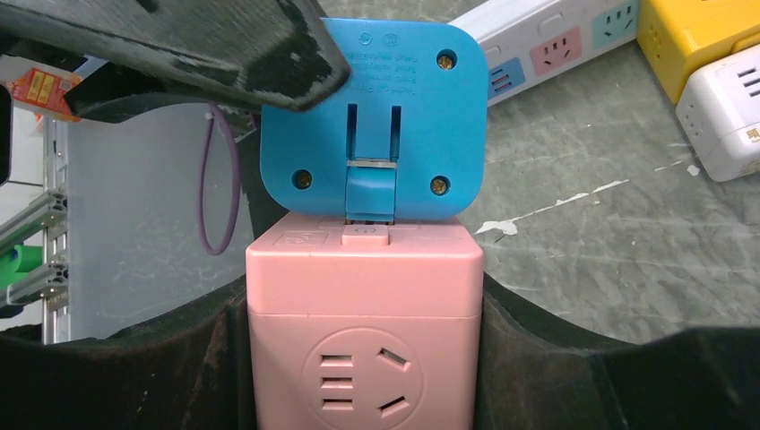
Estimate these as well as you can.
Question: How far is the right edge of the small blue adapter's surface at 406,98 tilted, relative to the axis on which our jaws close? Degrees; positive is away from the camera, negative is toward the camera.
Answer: -5

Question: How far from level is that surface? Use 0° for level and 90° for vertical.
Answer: 25 degrees.

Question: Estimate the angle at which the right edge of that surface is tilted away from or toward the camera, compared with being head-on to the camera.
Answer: Toward by 3 degrees.

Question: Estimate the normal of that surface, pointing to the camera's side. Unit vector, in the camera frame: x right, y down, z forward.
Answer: x=-0.11, y=0.07, z=-0.99

